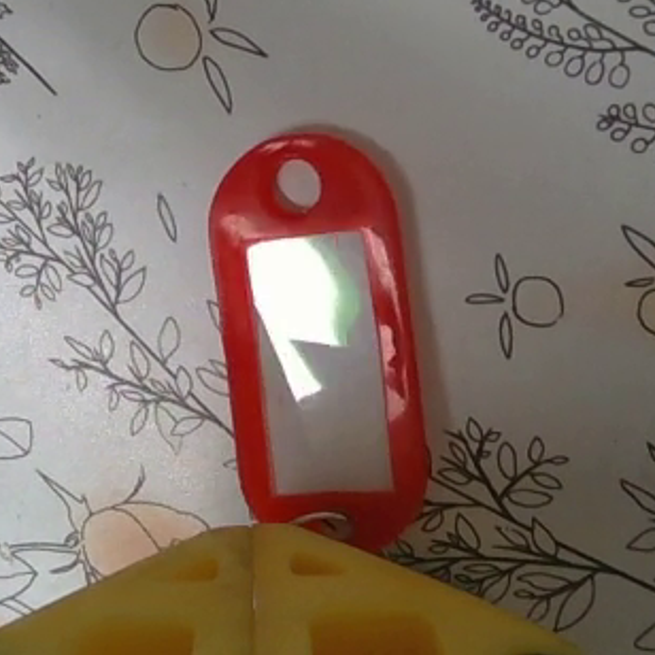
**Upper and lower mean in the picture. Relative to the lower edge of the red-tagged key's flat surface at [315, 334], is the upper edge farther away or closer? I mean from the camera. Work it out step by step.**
Normal (right, down, forward): x=-0.14, y=0.19, z=-0.97
Result: Closer

